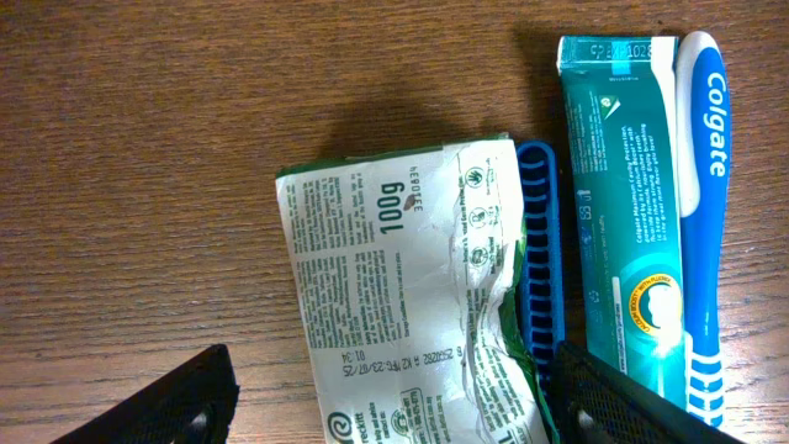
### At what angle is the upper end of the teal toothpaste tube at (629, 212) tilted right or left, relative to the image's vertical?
4 degrees left.

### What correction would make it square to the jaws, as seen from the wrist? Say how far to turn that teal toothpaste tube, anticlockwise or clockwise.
Turn it 3 degrees clockwise.

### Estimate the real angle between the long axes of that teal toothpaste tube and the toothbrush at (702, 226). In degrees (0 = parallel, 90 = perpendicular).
7 degrees.

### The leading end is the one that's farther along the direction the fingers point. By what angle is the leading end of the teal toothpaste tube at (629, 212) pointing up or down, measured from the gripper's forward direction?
61 degrees up.

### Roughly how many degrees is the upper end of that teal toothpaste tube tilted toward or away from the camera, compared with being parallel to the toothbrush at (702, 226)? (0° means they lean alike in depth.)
6 degrees away.

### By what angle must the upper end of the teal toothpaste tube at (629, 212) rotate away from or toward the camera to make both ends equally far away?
Turn it 3 degrees toward the camera.

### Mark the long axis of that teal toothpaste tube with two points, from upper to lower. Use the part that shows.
(616, 22) and (640, 403)

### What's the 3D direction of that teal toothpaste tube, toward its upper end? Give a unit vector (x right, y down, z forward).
[-0.04, -1.00, 0.05]

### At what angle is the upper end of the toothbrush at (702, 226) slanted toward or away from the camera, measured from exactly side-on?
6 degrees toward.

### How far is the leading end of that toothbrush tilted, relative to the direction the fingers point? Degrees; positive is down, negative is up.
-68

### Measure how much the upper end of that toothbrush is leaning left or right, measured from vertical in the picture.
0 degrees.

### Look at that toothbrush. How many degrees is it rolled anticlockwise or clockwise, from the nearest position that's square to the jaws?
4 degrees anticlockwise.

